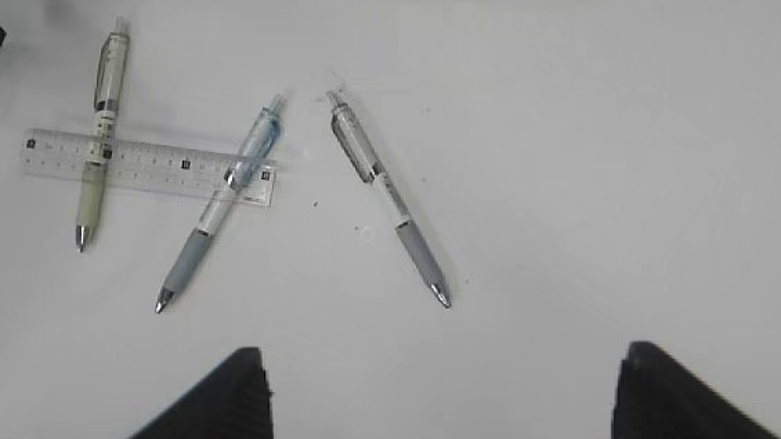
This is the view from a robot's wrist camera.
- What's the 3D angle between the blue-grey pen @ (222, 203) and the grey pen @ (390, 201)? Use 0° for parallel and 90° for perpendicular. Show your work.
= Ends: upper (285, 98); lower (156, 312)
Axis, lower to upper (right, down, forward): (0.50, -0.87, 0.04)
Other ends: upper (327, 93); lower (451, 306)
Other axis, lower to upper: (-0.49, -0.85, 0.20)
Result: 60 degrees
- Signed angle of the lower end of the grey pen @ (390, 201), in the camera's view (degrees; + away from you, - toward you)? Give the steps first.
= Ends: lower (451, 306); upper (327, 93)
Axis, upper to lower (right, down, forward): (0.49, 0.85, -0.20)
Result: -13
